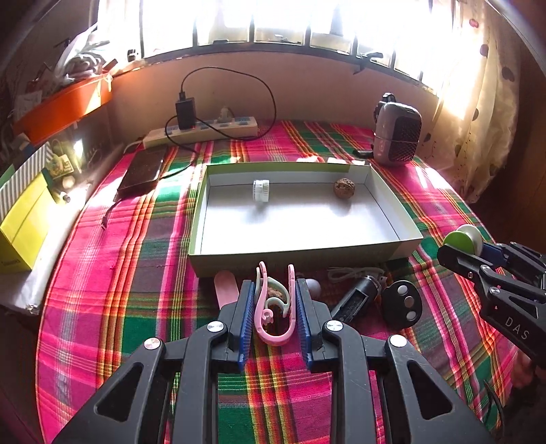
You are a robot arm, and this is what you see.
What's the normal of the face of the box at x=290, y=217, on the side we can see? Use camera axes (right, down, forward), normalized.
(0.06, -0.69, -0.72)

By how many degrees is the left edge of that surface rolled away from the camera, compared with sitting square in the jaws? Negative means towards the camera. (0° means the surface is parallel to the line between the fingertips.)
-2

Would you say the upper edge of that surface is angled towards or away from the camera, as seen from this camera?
Away from the camera.

